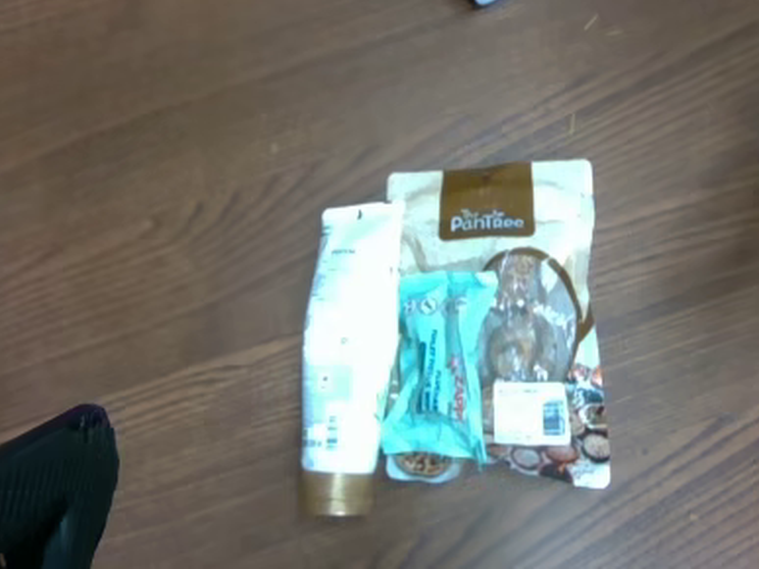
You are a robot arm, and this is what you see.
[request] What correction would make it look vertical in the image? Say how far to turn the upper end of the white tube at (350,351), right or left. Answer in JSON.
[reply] {"turn": "left", "degrees": 5}
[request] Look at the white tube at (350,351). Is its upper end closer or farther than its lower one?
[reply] Farther
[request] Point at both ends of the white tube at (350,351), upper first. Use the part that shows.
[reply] (364,201) and (335,515)
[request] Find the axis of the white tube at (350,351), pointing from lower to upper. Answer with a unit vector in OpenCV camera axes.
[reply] x=0.07, y=-0.96, z=0.27
